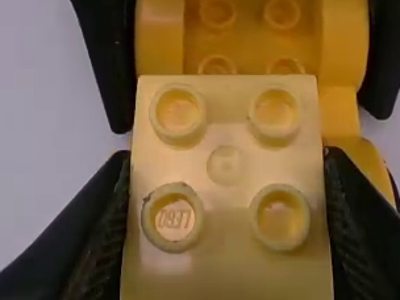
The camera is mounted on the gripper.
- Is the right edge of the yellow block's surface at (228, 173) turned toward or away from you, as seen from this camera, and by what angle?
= 0°
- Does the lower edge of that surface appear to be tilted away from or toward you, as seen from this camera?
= Toward
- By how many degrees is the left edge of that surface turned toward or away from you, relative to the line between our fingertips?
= 0°
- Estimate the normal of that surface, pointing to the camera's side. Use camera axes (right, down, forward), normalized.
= (-0.05, -0.22, -0.97)
